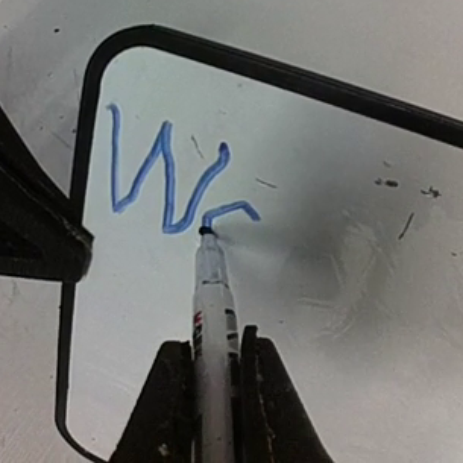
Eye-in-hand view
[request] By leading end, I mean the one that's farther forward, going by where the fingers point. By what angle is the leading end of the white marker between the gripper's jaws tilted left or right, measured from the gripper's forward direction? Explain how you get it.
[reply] Ends: upper [210, 226]; lower [218, 462]
Axis, lower to upper (right, down, forward): x=-0.05, y=-0.34, z=0.94
Fingers: x=-0.03, y=-0.65, z=0.76
Result: 1 degree left
